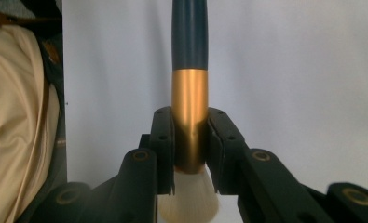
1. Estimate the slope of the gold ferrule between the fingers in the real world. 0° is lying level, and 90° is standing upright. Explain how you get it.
Ends: upper (190, 69); lower (190, 173)
Axis, lower to upper (right, down, forward): [0.00, -1.00, -0.09]
Up: [-0.01, -0.17, -0.99]
Result: 15 degrees
